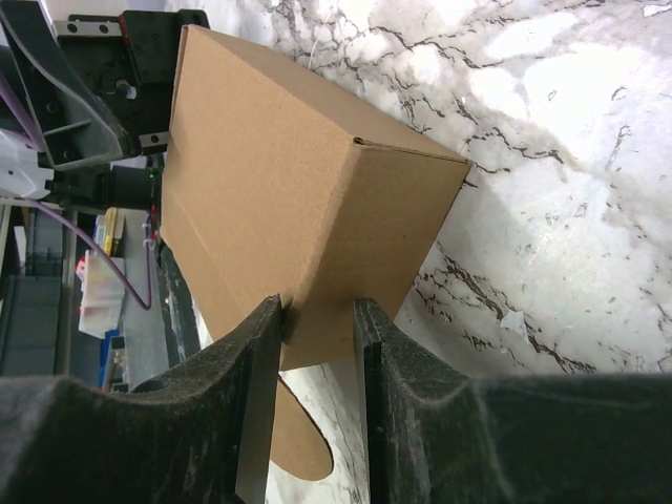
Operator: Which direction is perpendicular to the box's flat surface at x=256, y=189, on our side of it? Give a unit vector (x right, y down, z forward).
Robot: x=-0.80, y=0.02, z=-0.59
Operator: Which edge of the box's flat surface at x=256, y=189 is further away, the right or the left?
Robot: Left.
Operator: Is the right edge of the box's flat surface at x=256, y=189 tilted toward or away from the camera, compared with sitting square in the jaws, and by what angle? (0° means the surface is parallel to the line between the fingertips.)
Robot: Toward by 54°.
